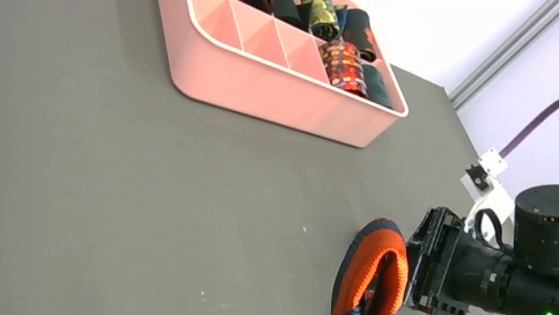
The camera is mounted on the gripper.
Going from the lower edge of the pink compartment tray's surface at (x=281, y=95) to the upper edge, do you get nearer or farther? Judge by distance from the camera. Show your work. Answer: Normal (right, down, forward): (0.15, 0.82, -0.55)
Result: nearer
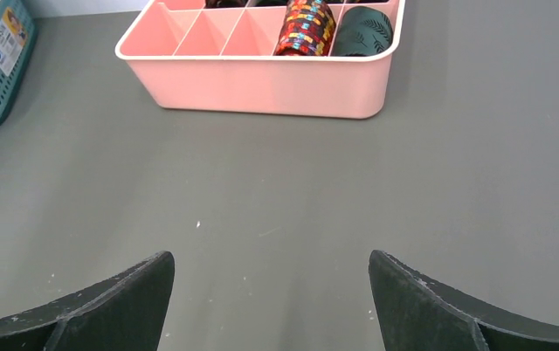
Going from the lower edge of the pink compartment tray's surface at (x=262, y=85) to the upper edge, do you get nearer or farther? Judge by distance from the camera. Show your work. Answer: Normal (right, down, forward): (-0.23, 0.86, -0.46)
Result: nearer
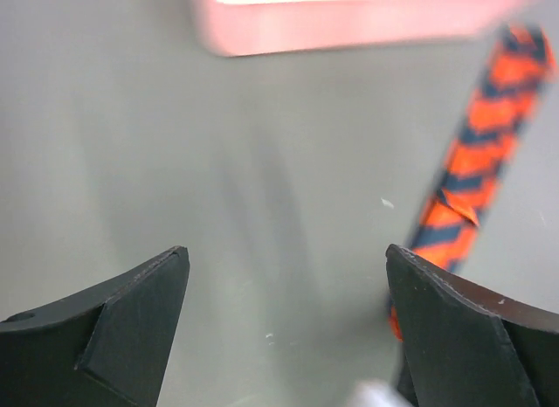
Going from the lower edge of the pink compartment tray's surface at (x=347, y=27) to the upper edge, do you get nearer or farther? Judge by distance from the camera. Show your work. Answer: Normal (right, down, forward): (0.18, 0.98, 0.02)
Result: nearer
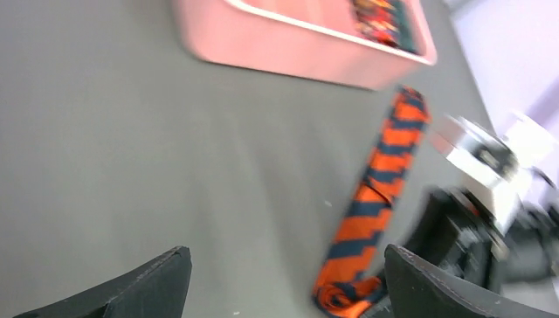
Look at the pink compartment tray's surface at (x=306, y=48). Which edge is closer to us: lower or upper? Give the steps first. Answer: Normal (right, down, forward): (0.18, 0.96, -0.21)
Result: upper
